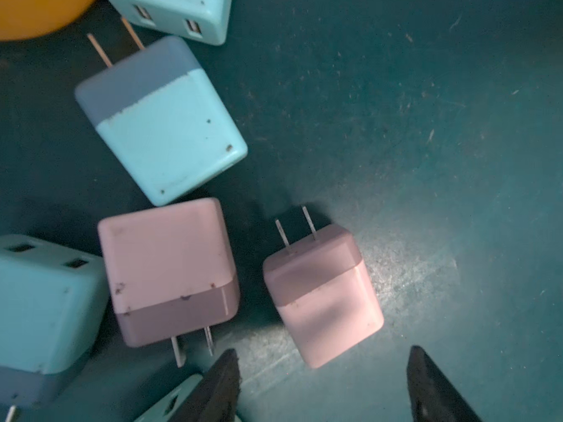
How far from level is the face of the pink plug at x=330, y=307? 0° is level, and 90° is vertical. 3°
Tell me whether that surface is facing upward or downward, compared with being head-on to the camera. down
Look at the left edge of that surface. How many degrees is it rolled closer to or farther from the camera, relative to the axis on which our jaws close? 14° closer
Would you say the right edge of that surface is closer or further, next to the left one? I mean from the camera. further
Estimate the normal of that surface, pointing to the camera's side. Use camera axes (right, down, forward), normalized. [0.10, 0.19, -0.98]
